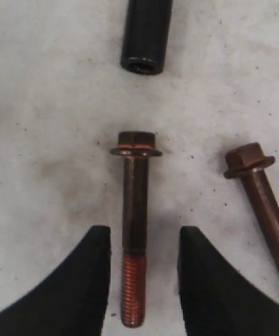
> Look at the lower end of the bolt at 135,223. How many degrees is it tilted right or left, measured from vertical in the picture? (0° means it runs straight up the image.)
Left by 1°.
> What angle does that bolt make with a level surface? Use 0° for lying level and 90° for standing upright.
3°.
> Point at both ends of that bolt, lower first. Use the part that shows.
133,327 and 136,131
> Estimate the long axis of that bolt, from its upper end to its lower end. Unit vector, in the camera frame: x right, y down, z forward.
x=-0.01, y=1.00, z=0.03
